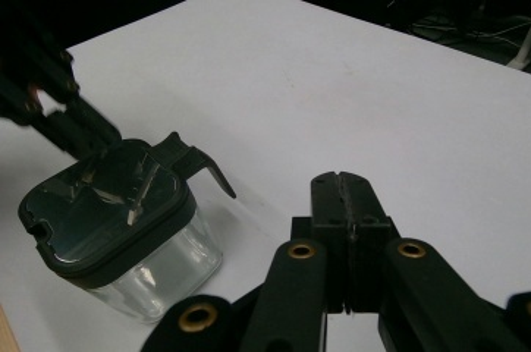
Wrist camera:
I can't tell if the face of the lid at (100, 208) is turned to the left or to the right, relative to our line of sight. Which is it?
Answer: left
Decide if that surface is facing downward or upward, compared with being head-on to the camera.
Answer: up
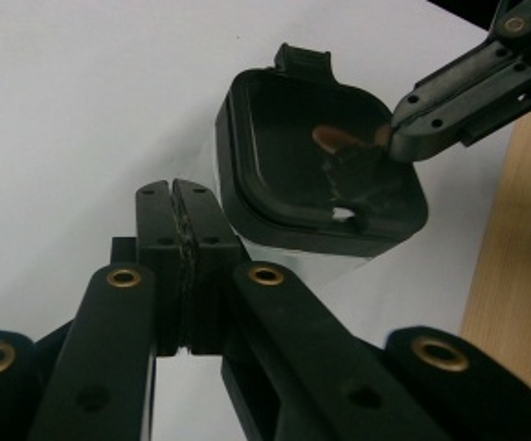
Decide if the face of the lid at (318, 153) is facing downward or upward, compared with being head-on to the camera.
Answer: up
